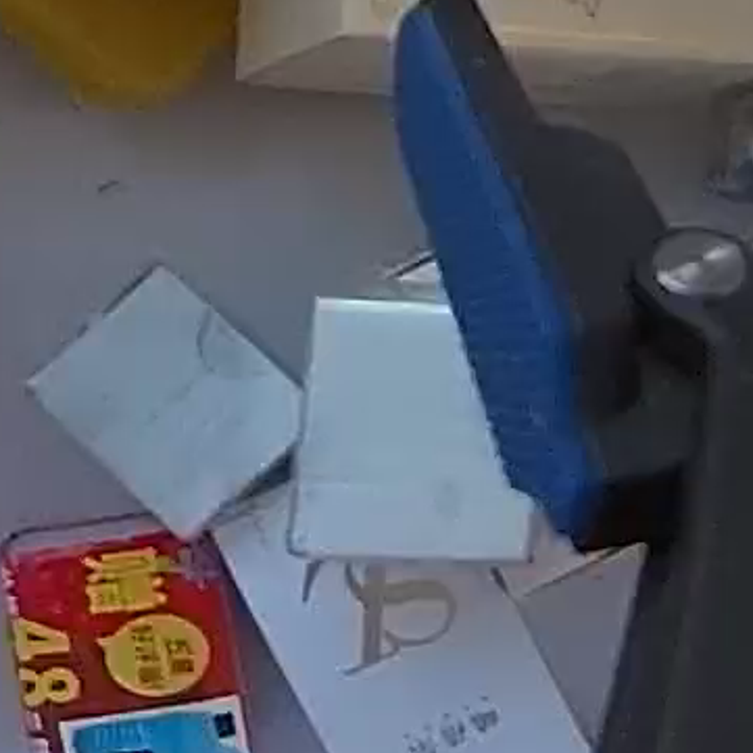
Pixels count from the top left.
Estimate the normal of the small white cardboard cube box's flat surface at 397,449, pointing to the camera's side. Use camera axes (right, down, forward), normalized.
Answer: x=0.07, y=0.06, z=-1.00
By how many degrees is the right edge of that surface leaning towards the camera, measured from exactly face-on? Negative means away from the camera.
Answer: -5
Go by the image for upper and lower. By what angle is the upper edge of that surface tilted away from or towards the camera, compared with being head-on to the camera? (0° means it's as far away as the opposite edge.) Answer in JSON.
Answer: {"direction": "towards", "degrees": 7}
